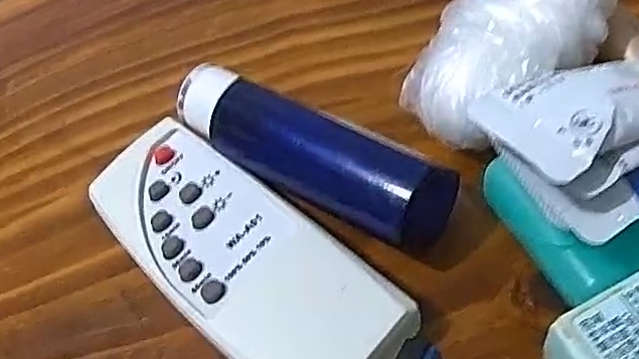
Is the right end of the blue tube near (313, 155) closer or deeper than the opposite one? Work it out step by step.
Ends: right (448, 220); left (180, 88)
Axis, left to right (right, down, forward): [0.77, 0.38, -0.51]
Result: closer
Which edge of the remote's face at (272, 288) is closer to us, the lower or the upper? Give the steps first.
Normal (right, down, forward): [-0.21, -0.61, -0.76]
Result: the lower edge
